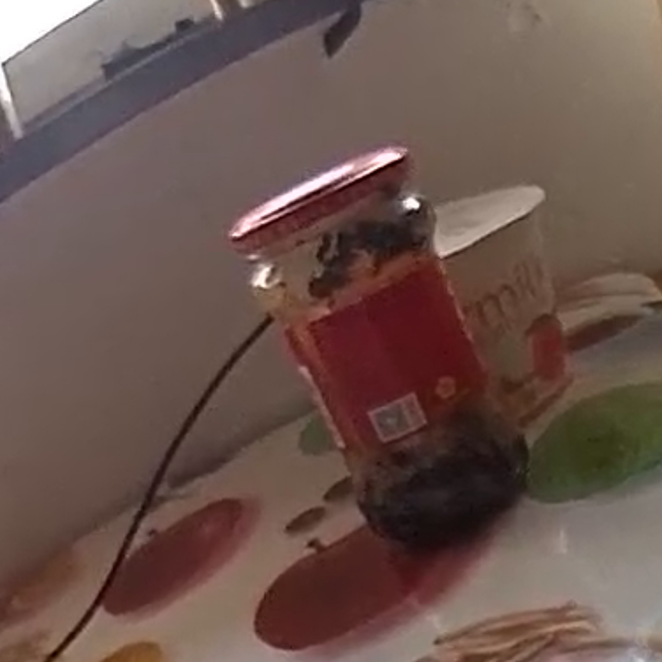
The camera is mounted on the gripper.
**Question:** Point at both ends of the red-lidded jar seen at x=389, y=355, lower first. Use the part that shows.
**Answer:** x=467, y=536 and x=318, y=174

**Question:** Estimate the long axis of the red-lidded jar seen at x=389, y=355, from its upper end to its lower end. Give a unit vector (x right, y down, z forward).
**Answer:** [0.41, 0.89, 0.19]

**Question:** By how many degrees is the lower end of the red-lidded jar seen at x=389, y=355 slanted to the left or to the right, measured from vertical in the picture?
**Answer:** right by 22 degrees

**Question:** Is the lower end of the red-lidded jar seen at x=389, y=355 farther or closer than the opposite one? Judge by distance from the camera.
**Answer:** farther

